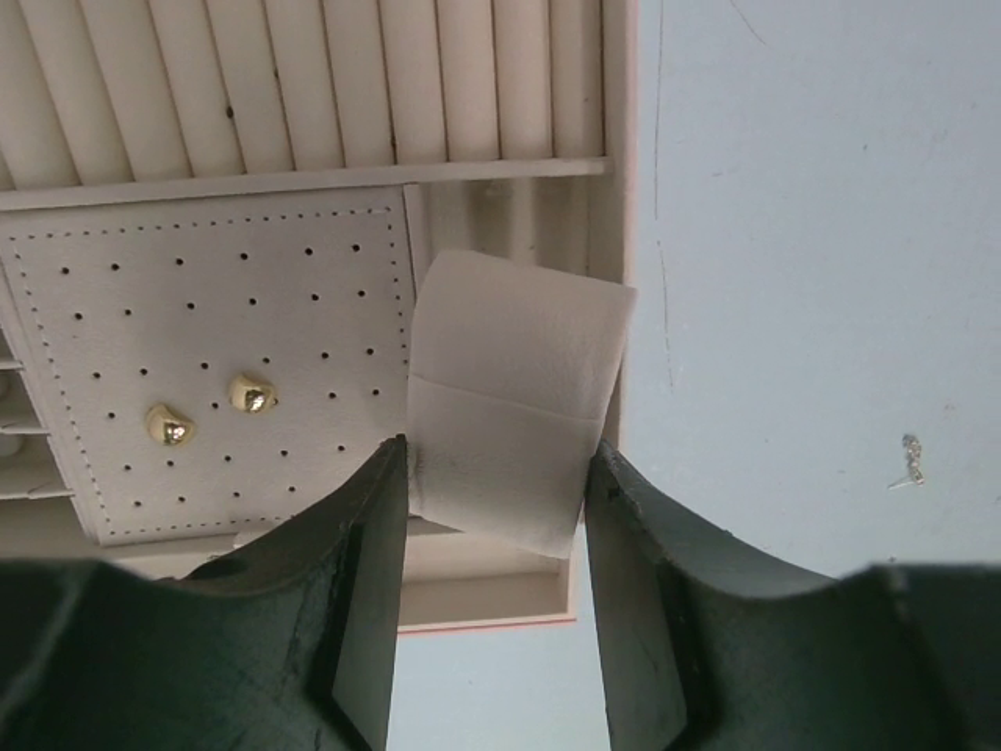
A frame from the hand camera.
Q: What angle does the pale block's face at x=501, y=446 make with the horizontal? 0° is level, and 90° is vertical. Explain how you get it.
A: Normal (right, down, forward): [-0.24, 0.33, -0.92]
Up: [0.05, 0.40, -0.92]
Result: 17 degrees.
